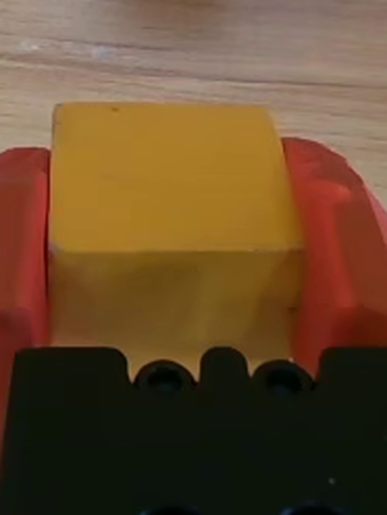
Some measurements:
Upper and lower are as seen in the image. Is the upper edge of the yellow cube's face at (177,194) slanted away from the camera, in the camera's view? Yep
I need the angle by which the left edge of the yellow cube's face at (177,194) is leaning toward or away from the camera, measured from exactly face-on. 6° toward the camera
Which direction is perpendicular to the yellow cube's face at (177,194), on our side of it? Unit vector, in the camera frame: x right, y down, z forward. x=0.08, y=-0.63, z=-0.77
